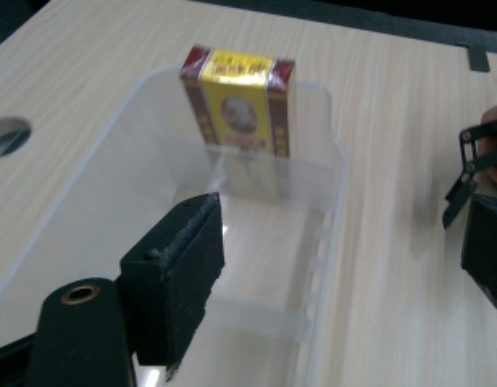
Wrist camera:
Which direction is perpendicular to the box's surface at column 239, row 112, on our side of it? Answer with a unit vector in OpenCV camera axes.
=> x=-0.25, y=0.85, z=-0.46
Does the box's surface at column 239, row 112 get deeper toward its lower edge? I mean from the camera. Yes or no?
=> Yes.
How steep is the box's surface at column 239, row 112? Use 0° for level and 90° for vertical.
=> 88°.
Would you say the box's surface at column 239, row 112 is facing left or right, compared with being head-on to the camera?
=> Left.
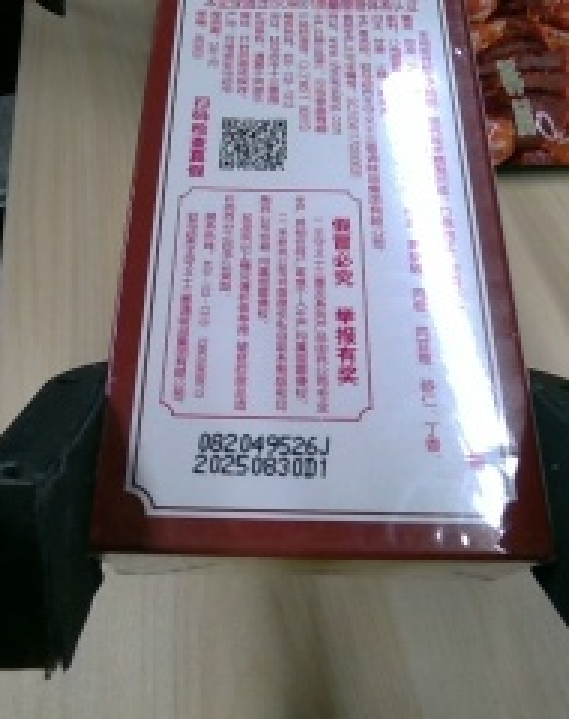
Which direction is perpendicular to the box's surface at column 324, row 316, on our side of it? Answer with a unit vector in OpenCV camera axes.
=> x=0.06, y=-0.44, z=-0.89
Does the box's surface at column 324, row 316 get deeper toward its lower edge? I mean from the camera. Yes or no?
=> No.
